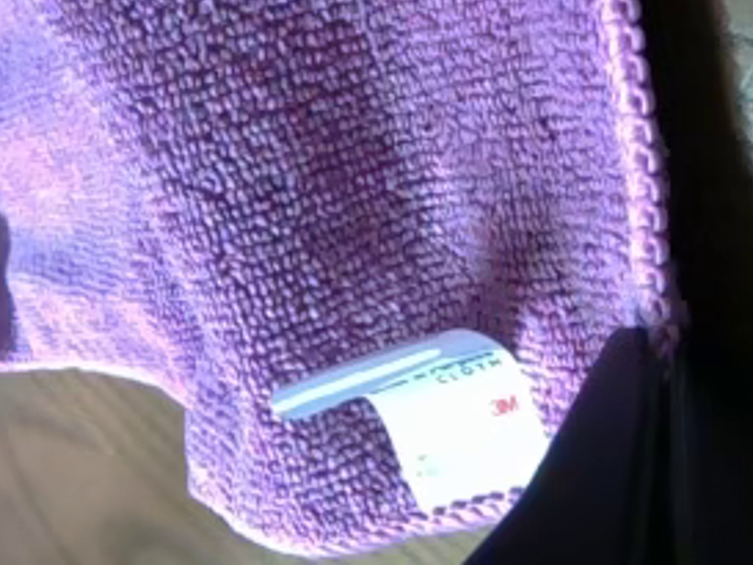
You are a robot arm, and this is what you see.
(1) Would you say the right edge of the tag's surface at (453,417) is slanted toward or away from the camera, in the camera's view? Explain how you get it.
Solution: Normal (right, down, forward): (-0.58, 0.42, -0.70)
Result: toward the camera
